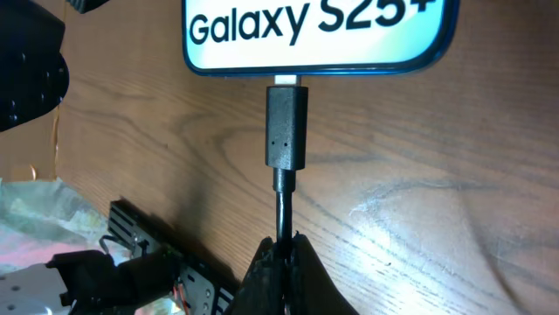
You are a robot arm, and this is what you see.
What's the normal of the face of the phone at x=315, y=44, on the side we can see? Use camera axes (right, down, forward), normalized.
x=-0.44, y=0.16, z=-0.88
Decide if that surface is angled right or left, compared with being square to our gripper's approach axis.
Left
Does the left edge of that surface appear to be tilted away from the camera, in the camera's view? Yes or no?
Yes
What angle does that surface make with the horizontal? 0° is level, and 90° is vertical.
12 degrees
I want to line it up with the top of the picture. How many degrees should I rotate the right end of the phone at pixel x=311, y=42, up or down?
Turn it down by 1 degree
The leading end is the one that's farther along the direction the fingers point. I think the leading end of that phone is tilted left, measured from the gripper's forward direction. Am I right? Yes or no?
Yes
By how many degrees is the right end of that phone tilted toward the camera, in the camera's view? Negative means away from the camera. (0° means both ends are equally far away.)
24
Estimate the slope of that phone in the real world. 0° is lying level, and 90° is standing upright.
10 degrees
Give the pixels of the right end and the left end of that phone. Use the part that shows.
x=453, y=39 and x=182, y=46
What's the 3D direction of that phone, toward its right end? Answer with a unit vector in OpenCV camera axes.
x=0.90, y=0.15, z=-0.42
